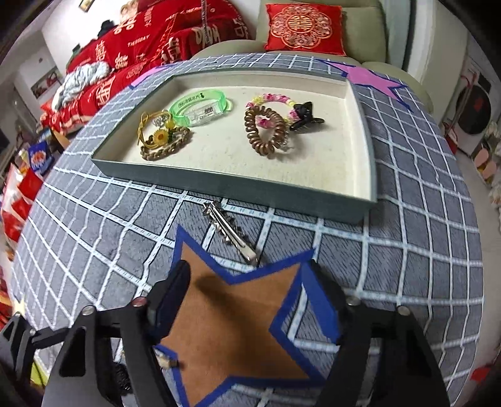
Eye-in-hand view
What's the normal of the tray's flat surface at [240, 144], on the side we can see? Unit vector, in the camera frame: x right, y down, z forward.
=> [-0.09, -0.51, -0.86]
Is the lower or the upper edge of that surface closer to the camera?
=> the lower edge
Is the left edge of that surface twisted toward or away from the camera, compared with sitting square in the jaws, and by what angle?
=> away from the camera by 6 degrees
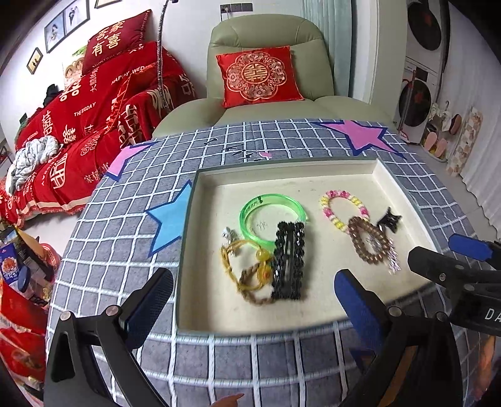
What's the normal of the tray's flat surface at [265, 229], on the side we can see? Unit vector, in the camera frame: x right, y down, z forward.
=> [-0.07, -0.68, -0.73]
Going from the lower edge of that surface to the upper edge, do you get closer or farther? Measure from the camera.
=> farther
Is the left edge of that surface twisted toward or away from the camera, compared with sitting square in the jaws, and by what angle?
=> away from the camera by 4 degrees
